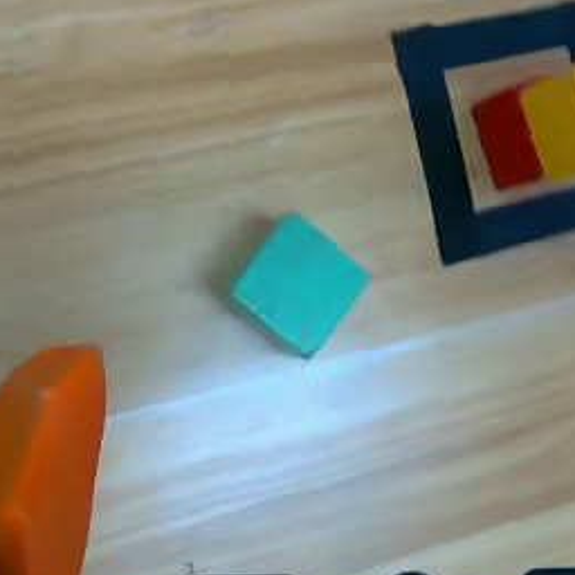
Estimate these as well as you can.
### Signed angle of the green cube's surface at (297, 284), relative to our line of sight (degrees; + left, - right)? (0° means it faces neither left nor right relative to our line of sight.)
-14

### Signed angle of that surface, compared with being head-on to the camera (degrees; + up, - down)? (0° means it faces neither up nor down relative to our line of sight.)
2

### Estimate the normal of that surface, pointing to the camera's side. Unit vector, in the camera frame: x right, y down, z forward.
(0.23, -0.04, -0.97)

